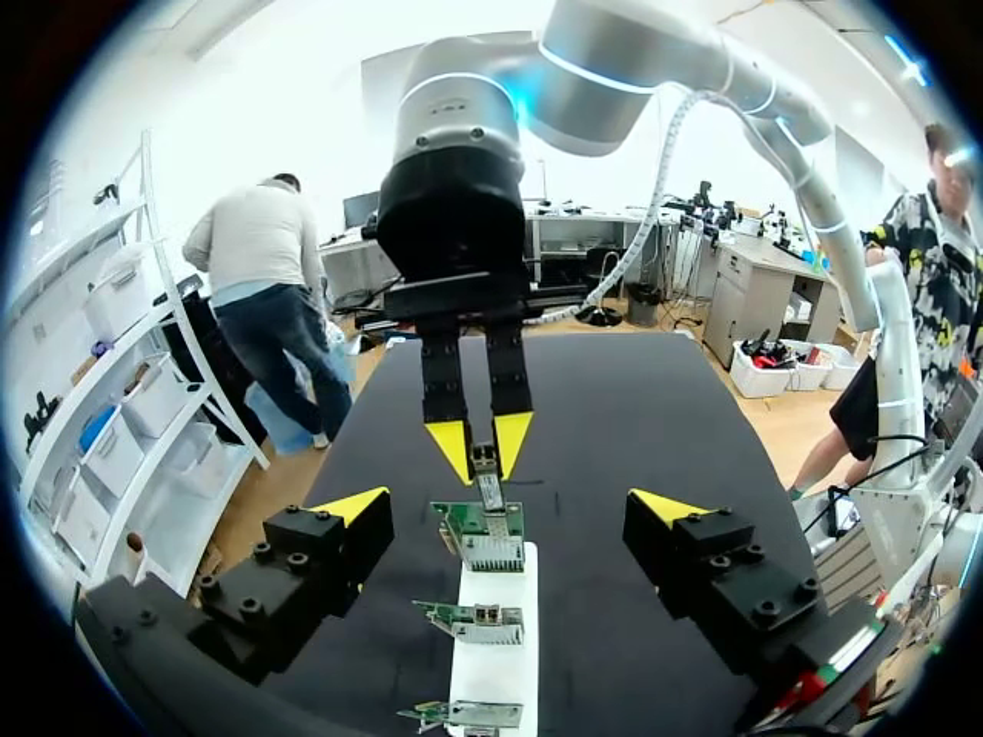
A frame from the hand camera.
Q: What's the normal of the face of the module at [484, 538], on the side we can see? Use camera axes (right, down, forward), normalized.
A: x=-0.11, y=0.56, z=-0.82
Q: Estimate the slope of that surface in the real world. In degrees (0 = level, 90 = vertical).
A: 89 degrees
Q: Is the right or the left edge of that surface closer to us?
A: right
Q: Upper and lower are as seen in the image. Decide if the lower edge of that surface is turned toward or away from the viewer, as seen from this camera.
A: away
